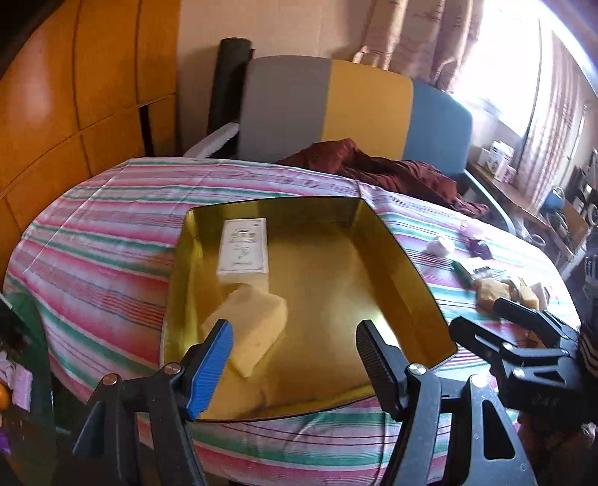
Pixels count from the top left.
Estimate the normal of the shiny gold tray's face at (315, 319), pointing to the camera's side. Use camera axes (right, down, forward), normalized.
[0.09, -0.74, -0.67]
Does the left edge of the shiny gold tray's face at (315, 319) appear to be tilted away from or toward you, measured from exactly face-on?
Toward me.
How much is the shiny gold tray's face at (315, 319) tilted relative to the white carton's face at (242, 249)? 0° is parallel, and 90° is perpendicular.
2 deg.
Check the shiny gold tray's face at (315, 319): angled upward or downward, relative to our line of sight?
Upward.
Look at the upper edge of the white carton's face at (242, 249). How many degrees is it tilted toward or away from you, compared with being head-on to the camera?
48 deg away from me.
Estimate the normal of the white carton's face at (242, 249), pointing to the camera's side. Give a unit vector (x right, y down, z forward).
[0.09, -0.76, -0.65]
